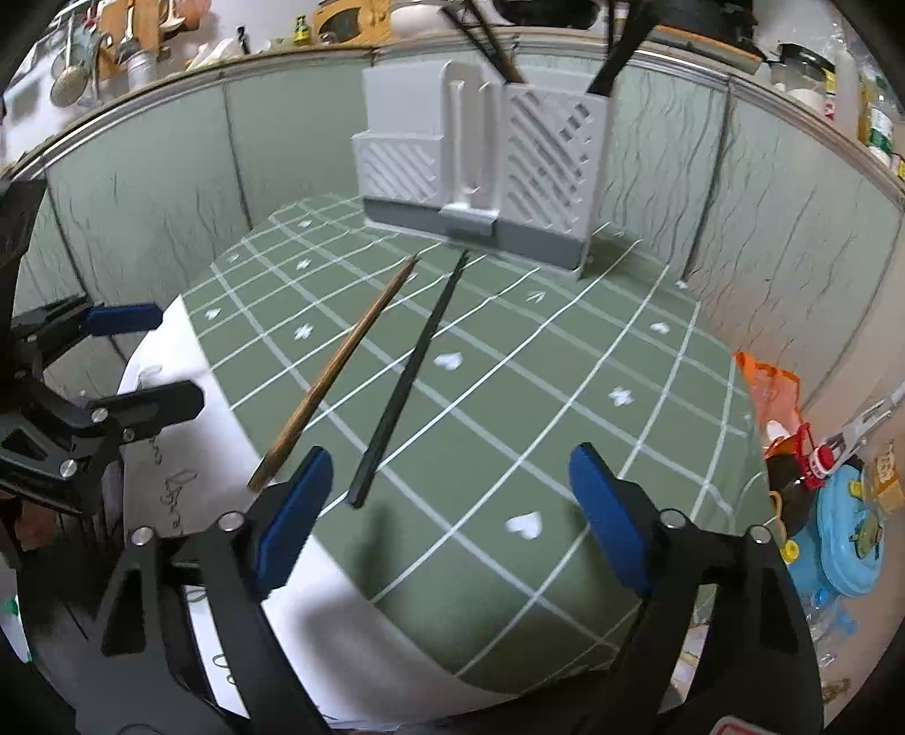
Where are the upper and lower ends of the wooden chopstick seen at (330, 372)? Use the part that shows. (417, 257) and (254, 492)
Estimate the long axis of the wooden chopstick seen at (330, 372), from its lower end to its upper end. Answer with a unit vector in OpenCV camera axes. x=0.29, y=-0.69, z=0.66
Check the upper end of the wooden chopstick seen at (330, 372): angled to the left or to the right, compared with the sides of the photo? Right.
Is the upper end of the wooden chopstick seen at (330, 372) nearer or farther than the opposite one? Farther.
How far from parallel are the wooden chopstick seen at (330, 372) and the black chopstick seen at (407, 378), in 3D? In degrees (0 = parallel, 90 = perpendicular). 3°.
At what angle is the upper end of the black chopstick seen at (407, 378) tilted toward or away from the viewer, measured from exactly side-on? Away by 46°.
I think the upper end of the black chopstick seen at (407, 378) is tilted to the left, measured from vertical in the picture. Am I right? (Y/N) N
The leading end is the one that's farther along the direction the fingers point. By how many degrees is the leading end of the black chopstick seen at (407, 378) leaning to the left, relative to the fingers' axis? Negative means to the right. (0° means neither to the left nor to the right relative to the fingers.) -17
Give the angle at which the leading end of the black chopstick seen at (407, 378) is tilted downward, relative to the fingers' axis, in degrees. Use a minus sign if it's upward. -31
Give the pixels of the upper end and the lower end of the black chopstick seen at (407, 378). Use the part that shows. (467, 250) and (351, 506)
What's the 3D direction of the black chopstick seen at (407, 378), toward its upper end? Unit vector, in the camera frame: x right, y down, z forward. x=0.24, y=-0.70, z=0.67
